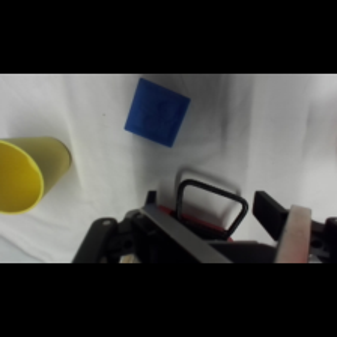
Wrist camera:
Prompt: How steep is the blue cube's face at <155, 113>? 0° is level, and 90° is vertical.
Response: 3°.

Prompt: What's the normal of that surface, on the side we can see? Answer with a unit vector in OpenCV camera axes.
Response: [0.05, 0.32, -0.95]

